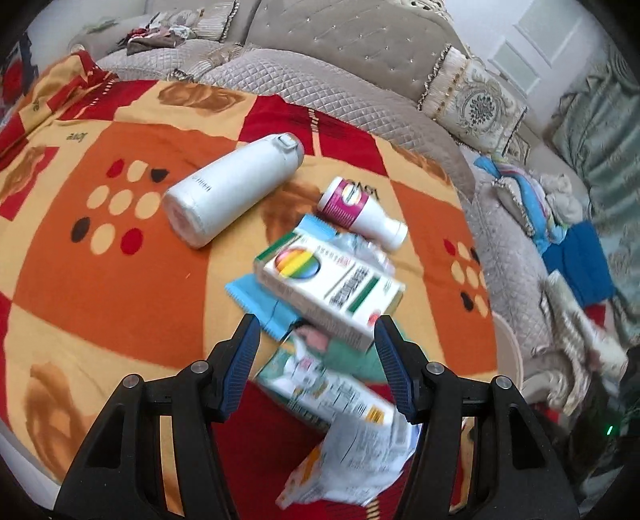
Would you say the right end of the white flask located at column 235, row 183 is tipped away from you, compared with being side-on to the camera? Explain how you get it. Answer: Ends: right column 300, row 142; left column 174, row 231
Axis, left to right (right, down, forward): (0.48, -0.65, 0.59)
Result: Yes.
